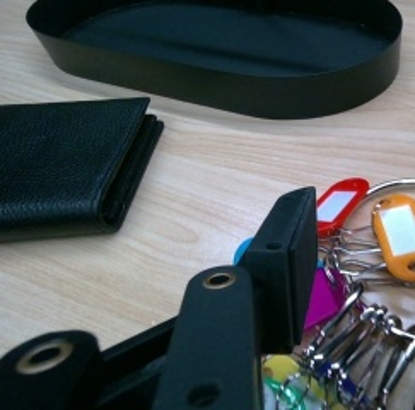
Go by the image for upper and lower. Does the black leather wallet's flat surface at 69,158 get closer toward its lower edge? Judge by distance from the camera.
yes

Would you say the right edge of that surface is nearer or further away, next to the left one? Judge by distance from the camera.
nearer

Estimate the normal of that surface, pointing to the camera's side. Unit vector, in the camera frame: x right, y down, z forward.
[-0.31, -0.66, -0.68]

